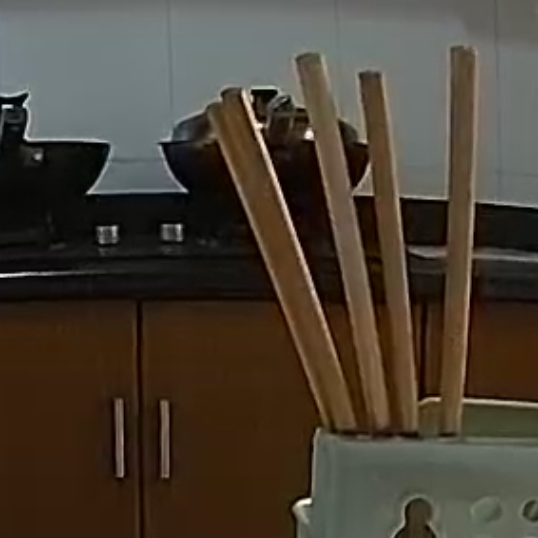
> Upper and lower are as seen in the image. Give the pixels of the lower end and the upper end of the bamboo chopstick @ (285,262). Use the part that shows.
(343,435) and (222,92)
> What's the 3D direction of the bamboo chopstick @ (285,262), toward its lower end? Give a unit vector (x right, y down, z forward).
[0.30, 0.88, 0.37]
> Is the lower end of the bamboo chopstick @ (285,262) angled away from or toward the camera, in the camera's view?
away from the camera
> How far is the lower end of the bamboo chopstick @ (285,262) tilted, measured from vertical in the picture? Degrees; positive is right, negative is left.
19
